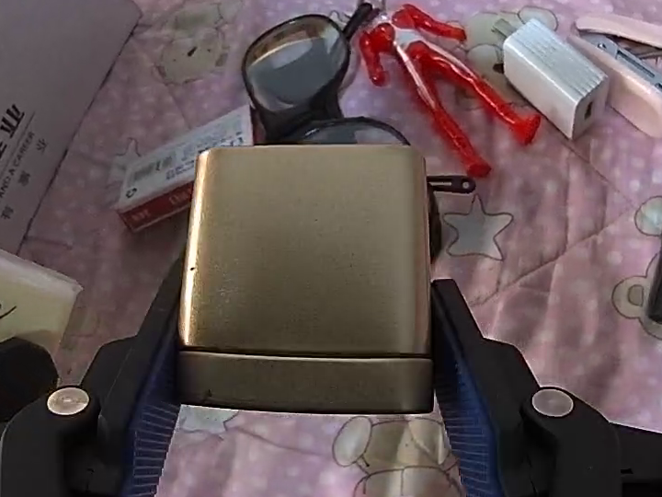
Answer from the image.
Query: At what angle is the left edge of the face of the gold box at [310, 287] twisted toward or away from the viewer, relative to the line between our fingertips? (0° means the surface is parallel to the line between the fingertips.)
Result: 10 degrees away from the viewer
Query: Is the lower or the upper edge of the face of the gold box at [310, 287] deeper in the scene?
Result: the upper edge
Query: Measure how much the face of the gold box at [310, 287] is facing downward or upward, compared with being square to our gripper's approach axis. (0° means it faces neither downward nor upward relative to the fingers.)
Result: 40 degrees upward
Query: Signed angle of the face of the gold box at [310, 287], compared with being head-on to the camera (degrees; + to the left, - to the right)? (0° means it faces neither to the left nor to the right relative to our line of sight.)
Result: 9
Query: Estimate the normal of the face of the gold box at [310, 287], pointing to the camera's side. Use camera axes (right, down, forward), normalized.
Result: x=-0.12, y=-0.25, z=-0.96
